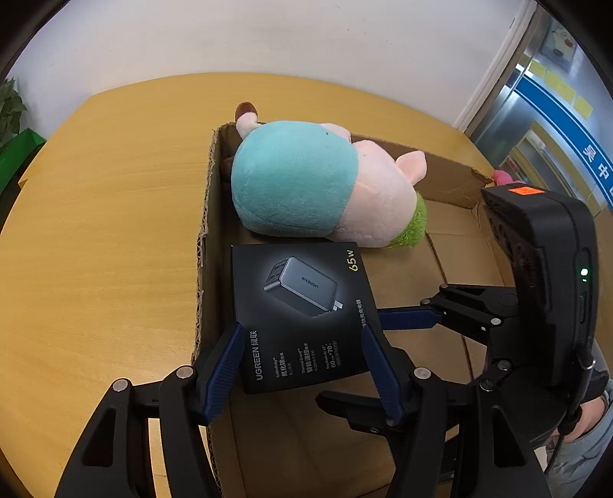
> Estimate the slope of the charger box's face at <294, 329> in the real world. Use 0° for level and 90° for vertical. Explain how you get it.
Normal (right, down, forward): (0.24, -0.52, -0.82)
Up: (0.23, -0.52, -0.82)
Result: 0°
